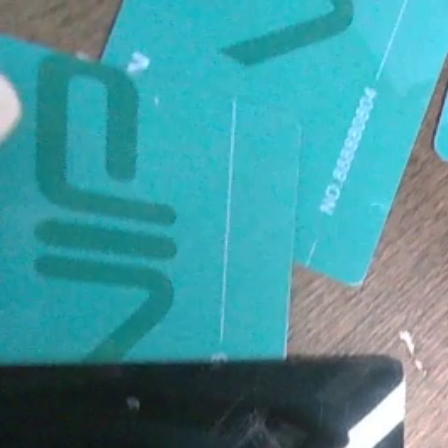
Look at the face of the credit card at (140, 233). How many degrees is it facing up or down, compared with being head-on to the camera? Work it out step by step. Normal (right, down, forward): (0.18, -0.09, -0.98)
Result: 4° up
